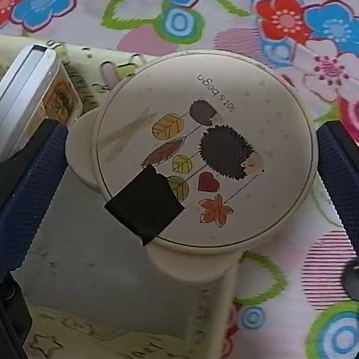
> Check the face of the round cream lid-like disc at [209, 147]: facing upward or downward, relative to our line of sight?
Up
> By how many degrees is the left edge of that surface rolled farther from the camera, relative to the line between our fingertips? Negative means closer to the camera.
0
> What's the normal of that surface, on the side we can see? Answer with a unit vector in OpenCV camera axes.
(-0.03, -0.33, -0.95)
